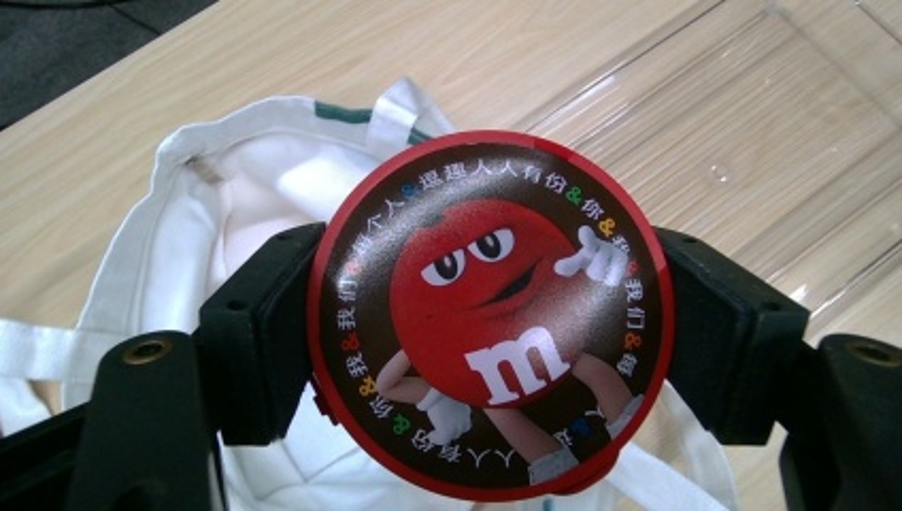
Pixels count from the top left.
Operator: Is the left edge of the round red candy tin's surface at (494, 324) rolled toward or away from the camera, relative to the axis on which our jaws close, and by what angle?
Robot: 0 degrees
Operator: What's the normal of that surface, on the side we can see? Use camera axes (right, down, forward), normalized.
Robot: (0.00, -0.05, -1.00)
